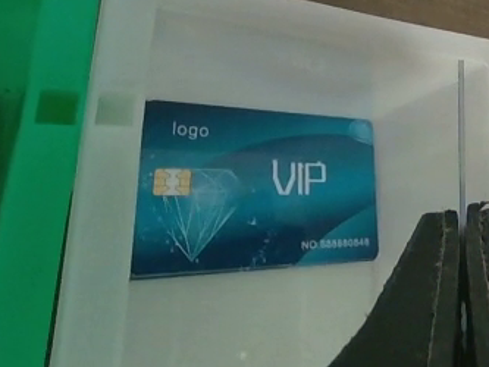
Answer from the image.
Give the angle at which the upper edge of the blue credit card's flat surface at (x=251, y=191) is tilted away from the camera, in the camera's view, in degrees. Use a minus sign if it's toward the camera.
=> 7
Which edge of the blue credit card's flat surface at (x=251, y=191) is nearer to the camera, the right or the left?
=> Left
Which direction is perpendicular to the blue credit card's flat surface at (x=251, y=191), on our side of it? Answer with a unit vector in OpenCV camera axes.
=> (0.33, -0.12, -0.94)
